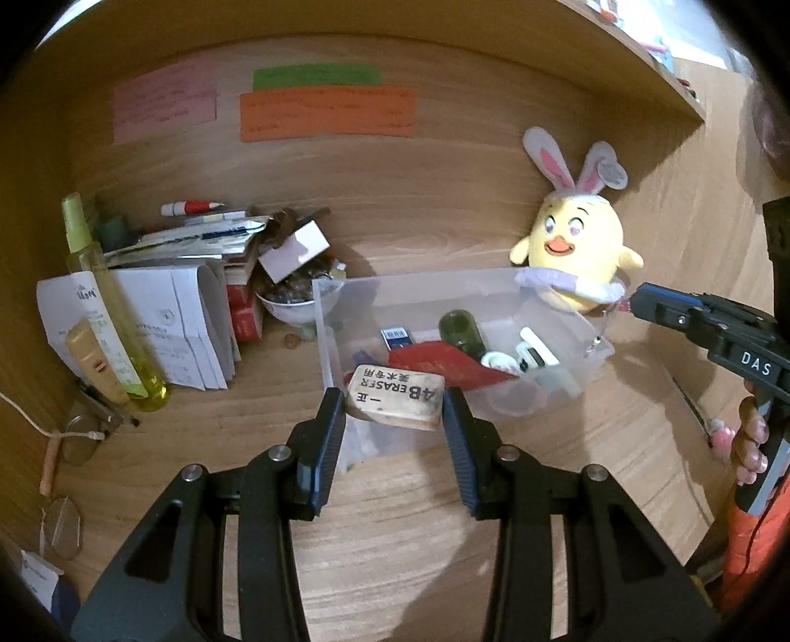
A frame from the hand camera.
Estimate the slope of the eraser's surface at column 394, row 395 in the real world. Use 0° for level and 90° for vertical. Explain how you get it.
Normal (right, down, forward): (-0.01, -0.72, -0.69)
Up: (0.06, -0.80, -0.60)
Result: 8 degrees.
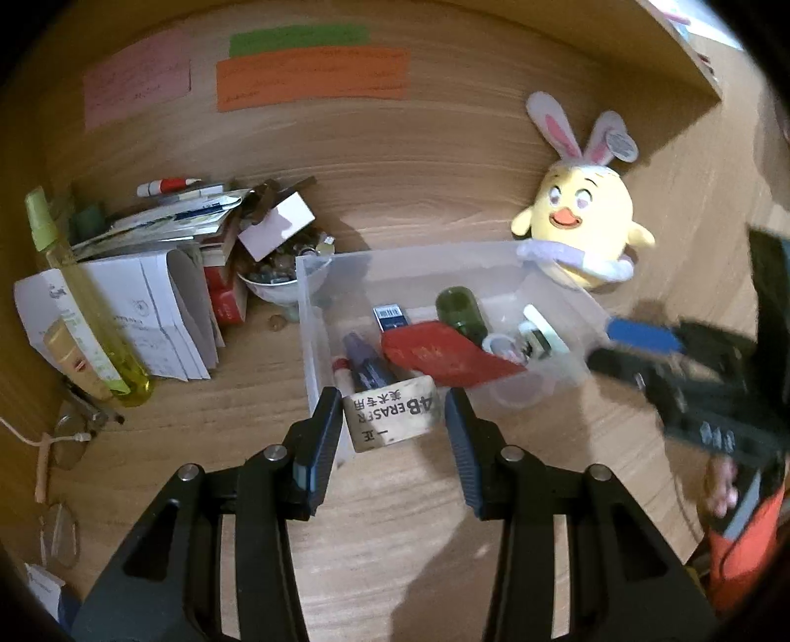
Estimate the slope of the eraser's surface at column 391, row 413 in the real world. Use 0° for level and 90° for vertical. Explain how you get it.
Normal (right, down, forward): (0.13, -0.27, -0.95)
Up: (0.05, -0.73, -0.68)
Result: 31 degrees.
